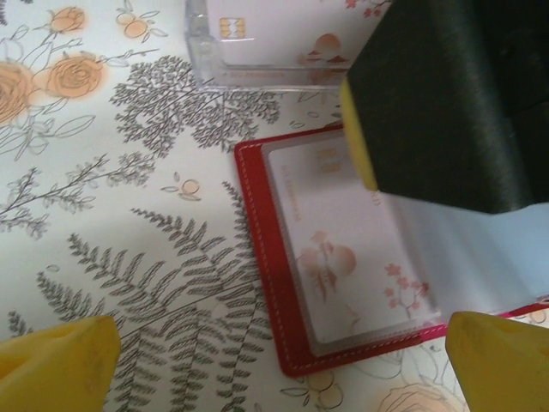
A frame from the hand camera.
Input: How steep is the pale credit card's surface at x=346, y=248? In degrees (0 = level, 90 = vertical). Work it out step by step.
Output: Normal (right, down, forward): [0.03, -0.33, -0.94]
Up: [0.02, -0.32, -0.95]
Result: 1 degree.
